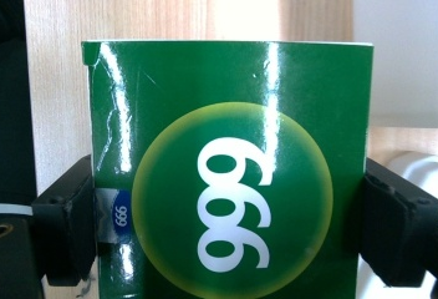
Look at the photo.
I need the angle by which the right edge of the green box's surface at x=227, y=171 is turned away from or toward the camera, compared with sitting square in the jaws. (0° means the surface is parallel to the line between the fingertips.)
Away by 1°.

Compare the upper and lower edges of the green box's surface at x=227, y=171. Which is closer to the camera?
Upper.

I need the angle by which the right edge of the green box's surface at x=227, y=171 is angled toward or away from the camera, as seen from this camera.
Away by 7°.

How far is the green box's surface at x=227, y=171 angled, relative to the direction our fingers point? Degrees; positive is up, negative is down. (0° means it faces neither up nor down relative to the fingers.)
10

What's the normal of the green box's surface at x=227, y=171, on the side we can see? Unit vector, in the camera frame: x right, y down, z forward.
[0.09, 0.14, -0.99]

